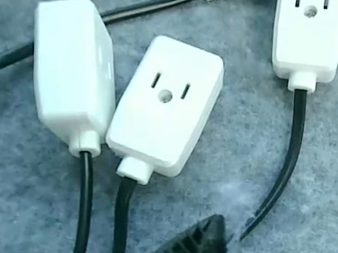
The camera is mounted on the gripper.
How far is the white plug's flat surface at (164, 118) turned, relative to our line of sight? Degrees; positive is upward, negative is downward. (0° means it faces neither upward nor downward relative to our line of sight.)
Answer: 26
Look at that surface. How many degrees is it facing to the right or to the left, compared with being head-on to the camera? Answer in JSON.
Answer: {"direction": "left", "degrees": 9}
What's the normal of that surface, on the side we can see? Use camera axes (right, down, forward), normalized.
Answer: (-0.14, -0.42, -0.90)
